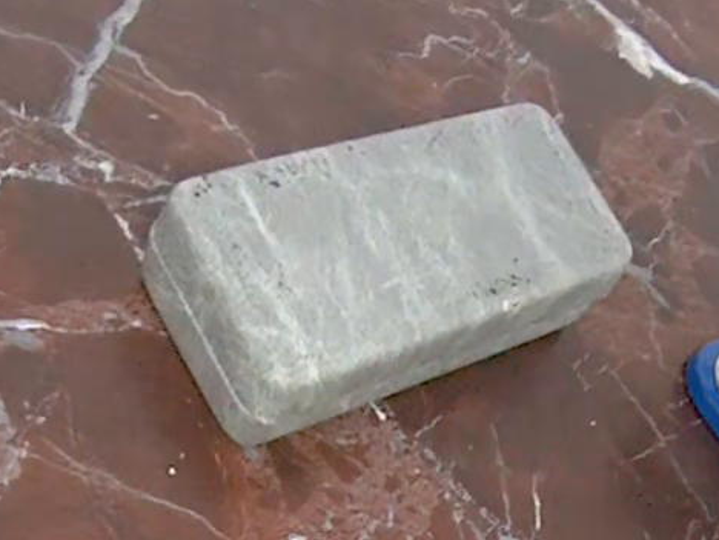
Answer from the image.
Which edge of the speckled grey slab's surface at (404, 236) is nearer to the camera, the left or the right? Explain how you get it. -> Normal (right, down, forward): [0.43, -0.62, -0.66]
Result: Left.
